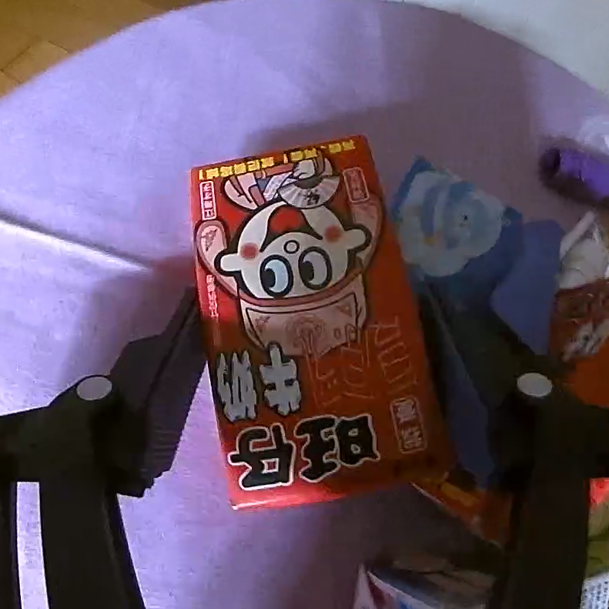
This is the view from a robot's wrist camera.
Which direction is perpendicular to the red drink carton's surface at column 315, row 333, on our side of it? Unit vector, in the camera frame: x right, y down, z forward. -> [-0.08, -0.21, -0.97]
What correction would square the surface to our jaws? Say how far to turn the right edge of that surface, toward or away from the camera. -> Turn it 5° away from the camera
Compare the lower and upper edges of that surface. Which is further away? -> Upper
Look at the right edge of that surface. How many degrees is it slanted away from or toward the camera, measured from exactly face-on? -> 4° toward
